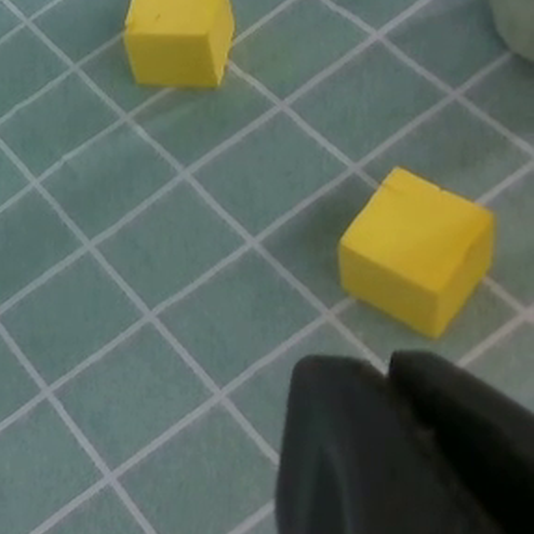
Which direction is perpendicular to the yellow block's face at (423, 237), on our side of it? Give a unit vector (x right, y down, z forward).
x=-0.10, y=-0.46, z=-0.88
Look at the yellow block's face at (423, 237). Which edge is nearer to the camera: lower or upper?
Lower.
